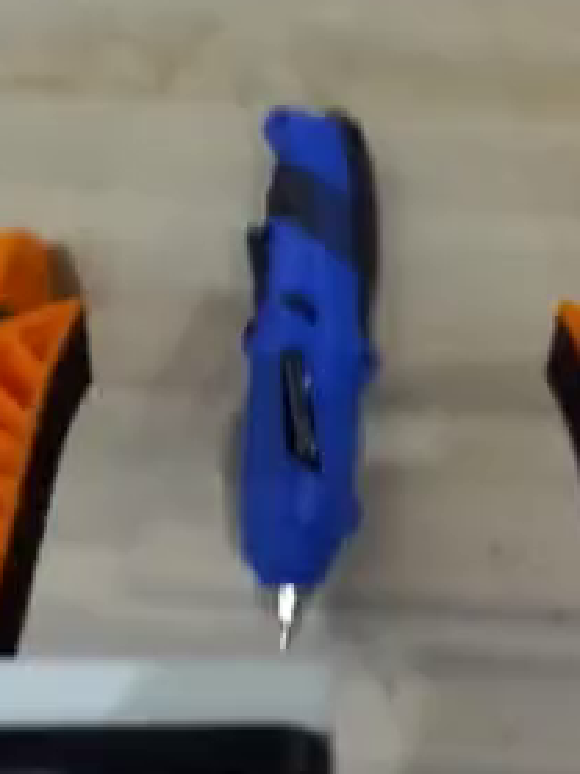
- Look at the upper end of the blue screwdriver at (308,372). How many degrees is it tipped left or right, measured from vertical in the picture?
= Right by 5°
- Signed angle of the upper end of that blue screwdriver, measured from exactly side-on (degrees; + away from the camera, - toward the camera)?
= 7
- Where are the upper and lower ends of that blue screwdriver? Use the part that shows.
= (331,112) and (284,647)
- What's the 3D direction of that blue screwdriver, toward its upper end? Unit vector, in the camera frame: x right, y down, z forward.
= [0.09, -0.99, 0.09]
